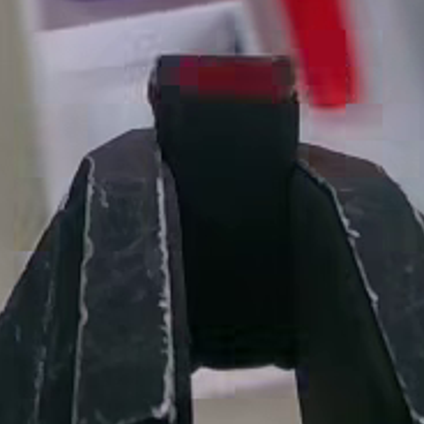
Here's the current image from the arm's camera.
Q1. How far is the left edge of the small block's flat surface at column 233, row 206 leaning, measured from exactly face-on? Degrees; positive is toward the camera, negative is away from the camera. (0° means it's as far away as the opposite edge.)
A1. 4

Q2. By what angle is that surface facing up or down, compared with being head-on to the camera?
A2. 7° down.

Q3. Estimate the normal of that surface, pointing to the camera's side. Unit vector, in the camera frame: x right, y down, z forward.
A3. [0.04, 0.14, -0.99]

